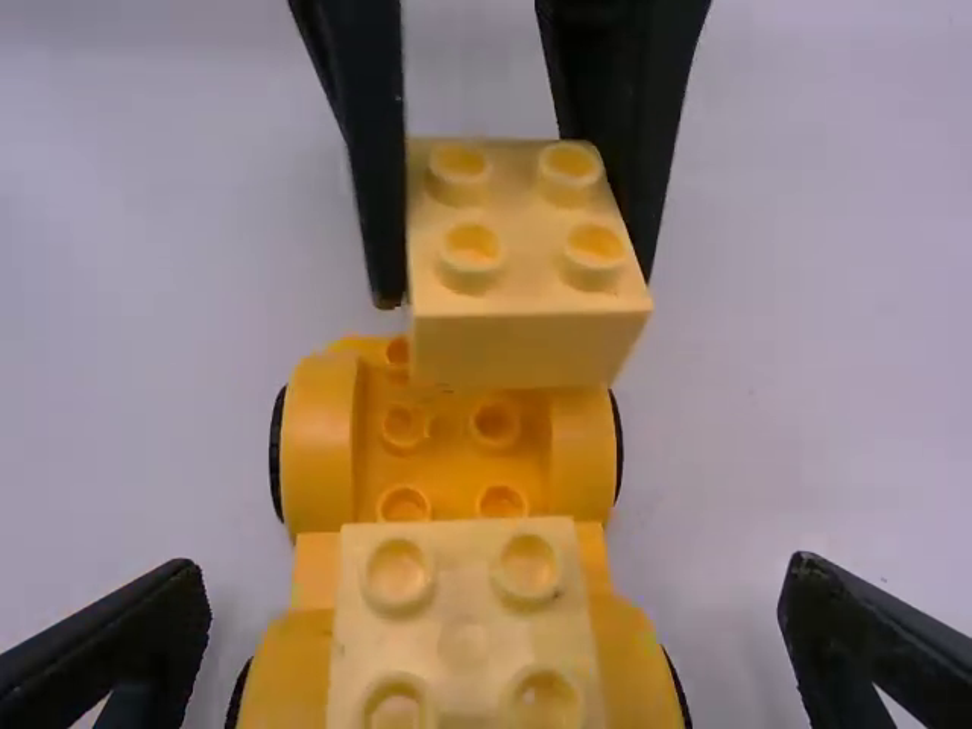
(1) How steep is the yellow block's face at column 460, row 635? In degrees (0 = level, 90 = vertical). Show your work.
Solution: Normal (right, down, forward): x=0.01, y=-0.60, z=-0.80
Up: x=0.07, y=-0.60, z=-0.80
Result: 3 deg
